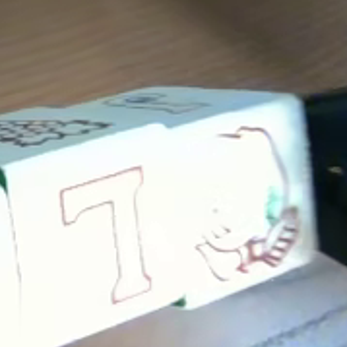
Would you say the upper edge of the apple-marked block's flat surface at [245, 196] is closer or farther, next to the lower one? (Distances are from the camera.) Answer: closer
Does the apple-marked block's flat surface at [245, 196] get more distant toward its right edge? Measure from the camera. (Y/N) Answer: Y
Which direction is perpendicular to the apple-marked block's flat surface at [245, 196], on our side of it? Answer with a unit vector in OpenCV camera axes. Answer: (0.81, 0.11, -0.58)
